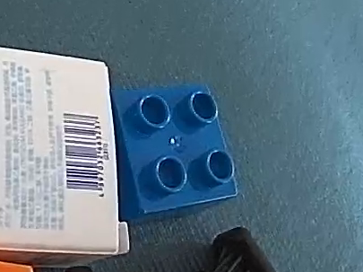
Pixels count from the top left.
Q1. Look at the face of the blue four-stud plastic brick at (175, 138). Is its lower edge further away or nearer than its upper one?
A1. nearer

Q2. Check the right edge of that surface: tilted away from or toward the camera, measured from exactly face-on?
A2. away

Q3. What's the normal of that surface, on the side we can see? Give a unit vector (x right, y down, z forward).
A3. (0.49, -0.34, -0.80)

